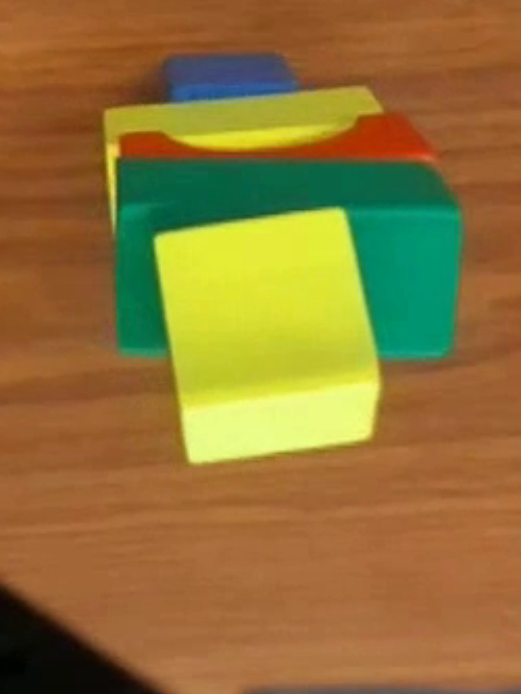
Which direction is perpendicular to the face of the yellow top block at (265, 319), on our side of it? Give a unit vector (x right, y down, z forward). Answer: [-0.09, -0.41, -0.91]
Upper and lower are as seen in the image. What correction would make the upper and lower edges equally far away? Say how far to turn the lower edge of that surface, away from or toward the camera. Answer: Turn it 25 deg away from the camera.
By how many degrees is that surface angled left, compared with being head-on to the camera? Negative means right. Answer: 5
